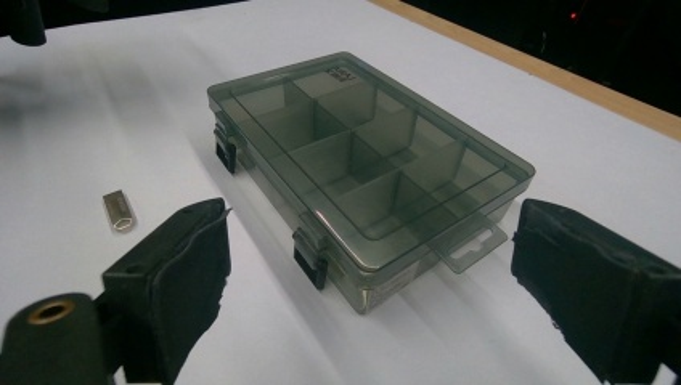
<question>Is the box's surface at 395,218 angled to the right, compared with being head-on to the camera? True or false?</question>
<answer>True.</answer>
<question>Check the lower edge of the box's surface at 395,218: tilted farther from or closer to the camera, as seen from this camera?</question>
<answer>Closer to the camera.</answer>
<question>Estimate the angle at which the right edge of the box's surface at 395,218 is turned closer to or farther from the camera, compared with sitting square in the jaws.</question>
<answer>Farther from the camera by 4 degrees.</answer>
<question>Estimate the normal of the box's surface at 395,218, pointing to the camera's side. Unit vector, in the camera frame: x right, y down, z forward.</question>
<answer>[0.09, -0.74, -0.67]</answer>
